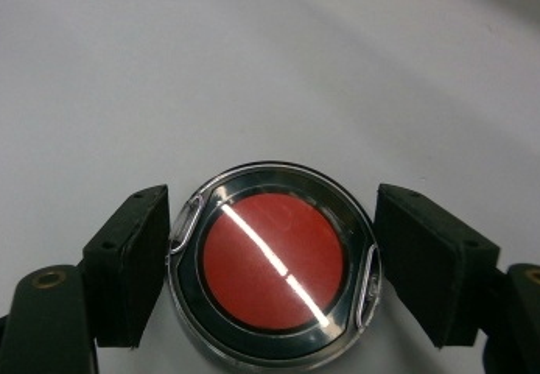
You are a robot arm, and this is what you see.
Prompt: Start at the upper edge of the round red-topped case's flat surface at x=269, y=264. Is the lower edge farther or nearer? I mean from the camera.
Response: nearer

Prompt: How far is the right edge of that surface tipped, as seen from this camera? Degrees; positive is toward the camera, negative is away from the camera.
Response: -2

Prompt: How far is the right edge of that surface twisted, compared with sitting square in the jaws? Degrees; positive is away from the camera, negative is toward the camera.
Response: -3

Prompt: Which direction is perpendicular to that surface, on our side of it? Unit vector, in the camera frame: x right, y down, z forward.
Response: x=0.02, y=-0.43, z=-0.90

